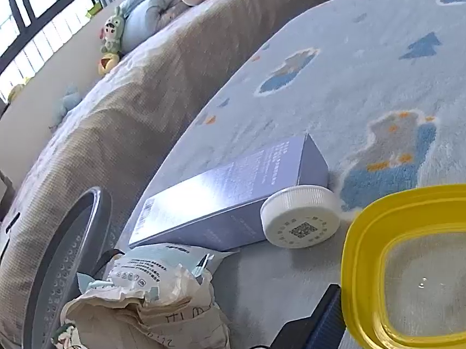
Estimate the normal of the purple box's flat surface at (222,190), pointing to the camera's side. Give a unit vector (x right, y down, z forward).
x=-0.58, y=-0.65, z=-0.48
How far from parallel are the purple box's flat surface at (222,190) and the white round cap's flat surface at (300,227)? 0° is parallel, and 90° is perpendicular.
82 degrees
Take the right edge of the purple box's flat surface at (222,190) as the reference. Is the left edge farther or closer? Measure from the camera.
farther
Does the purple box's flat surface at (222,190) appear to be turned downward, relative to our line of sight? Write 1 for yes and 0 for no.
0
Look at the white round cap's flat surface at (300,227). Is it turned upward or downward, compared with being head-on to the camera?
down
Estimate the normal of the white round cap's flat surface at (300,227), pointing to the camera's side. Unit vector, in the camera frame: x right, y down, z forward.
x=-0.02, y=0.74, z=-0.68
